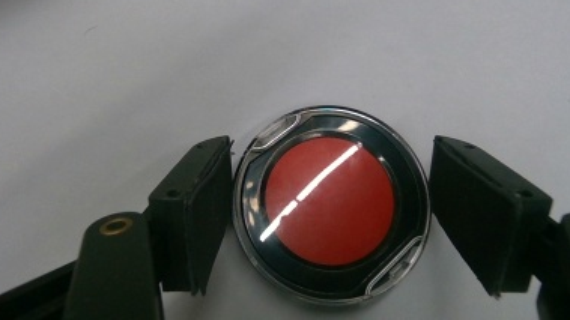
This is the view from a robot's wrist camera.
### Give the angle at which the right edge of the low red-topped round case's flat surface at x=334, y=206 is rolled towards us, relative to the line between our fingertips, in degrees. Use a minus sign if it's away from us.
-1

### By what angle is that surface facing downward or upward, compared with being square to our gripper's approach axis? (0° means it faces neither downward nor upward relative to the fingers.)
38° upward.

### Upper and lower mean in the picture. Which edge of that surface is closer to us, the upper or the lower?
The lower edge.

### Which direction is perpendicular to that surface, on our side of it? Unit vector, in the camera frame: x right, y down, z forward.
[-0.01, -0.29, -0.96]

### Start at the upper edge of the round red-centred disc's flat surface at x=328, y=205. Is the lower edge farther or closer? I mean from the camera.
Closer.

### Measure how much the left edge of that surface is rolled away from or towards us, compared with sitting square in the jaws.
1° towards us.

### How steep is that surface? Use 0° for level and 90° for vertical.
2°.

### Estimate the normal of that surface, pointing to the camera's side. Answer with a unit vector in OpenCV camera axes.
[-0.01, -0.29, -0.96]

